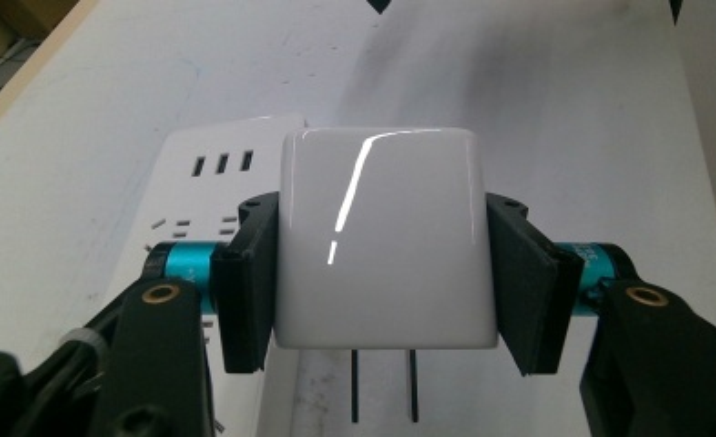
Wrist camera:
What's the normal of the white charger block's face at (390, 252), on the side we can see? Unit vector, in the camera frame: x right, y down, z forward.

[0.01, -0.16, -0.99]

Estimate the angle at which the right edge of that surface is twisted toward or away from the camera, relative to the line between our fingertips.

2 deg toward.

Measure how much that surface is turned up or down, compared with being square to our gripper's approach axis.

26 deg up.

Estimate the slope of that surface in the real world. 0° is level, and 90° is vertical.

26 deg.

